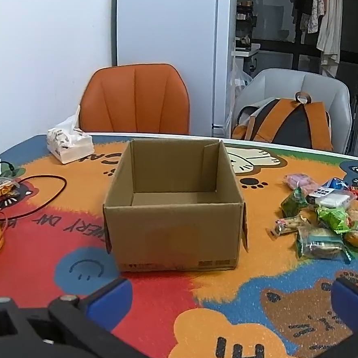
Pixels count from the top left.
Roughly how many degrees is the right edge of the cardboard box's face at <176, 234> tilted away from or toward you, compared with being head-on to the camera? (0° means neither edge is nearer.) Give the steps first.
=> Normal (right, down, forward): [-0.01, 0.45, -0.89]
Result: 0°
